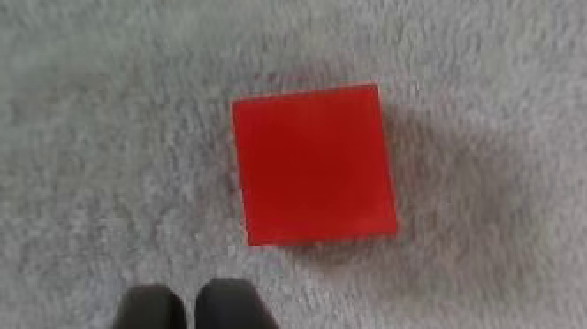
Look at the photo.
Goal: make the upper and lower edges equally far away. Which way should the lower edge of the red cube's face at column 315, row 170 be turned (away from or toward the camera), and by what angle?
turn it away from the camera by 3°

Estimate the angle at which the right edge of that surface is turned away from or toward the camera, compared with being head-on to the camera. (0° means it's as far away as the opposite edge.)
toward the camera by 6°

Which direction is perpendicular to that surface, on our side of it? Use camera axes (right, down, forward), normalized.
(-0.12, -0.06, -0.99)

